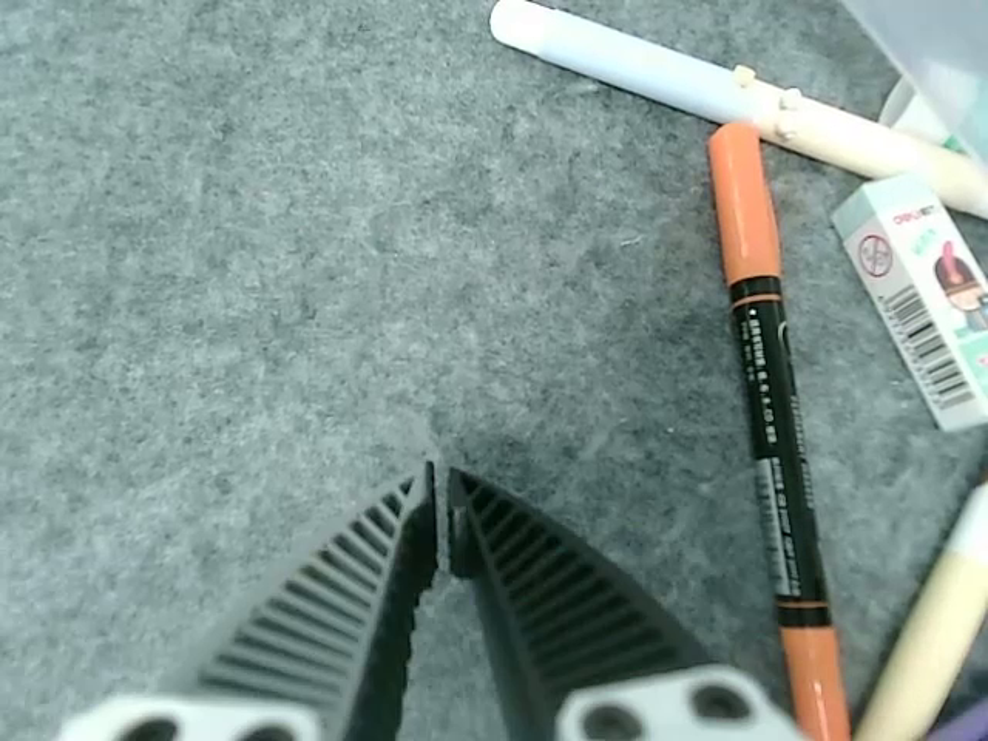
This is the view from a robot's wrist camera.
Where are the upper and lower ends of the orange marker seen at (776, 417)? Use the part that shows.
(735, 122) and (821, 740)
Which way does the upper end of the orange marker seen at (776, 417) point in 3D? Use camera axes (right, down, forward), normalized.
[-0.05, -0.97, 0.23]
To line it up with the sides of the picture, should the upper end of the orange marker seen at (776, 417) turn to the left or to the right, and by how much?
turn it right by 8 deg
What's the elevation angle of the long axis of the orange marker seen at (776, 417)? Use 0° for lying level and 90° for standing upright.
1 deg
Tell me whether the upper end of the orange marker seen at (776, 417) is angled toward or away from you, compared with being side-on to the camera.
away
